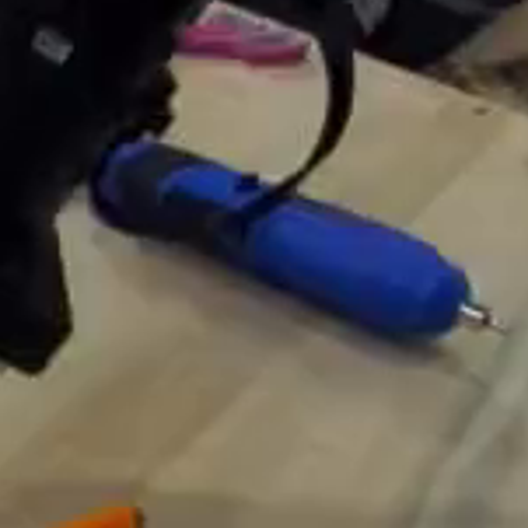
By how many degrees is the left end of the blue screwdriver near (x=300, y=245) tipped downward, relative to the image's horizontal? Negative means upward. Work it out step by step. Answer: Ends: left (x=99, y=166); right (x=503, y=325)
Result: -22
